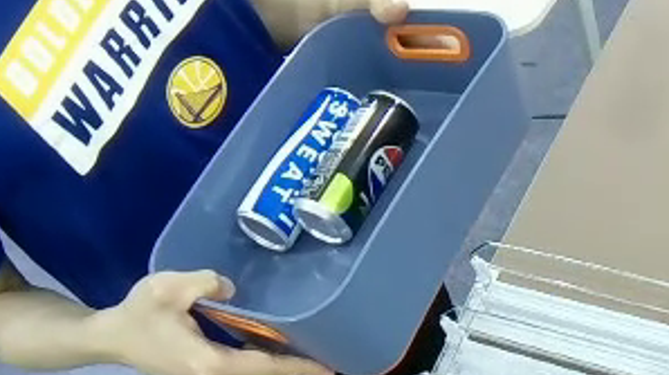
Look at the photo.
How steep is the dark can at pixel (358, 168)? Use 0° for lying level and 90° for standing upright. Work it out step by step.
Ends: upper (403, 100); lower (314, 236)
Axis, lower to upper (right, down, forward): [0.51, -0.78, 0.36]
Up: [-0.40, -0.61, -0.68]
Result: 1 degree.
